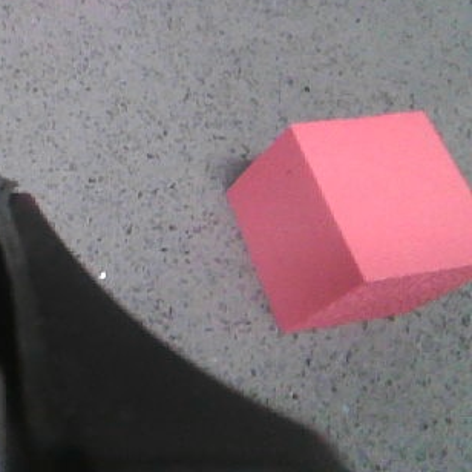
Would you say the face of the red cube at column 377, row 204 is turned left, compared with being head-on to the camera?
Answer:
no
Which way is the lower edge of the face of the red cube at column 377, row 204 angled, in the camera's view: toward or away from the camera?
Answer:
toward
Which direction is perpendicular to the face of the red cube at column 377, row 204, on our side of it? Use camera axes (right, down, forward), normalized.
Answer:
x=0.38, y=-0.42, z=-0.82
